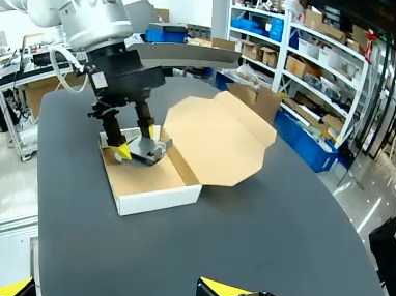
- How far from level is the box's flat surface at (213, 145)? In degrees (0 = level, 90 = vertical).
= 29°
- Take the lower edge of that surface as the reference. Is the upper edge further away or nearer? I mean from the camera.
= Further away
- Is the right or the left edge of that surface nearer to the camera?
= The right edge
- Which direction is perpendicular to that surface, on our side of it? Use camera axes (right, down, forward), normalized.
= [-0.22, -0.66, -0.72]
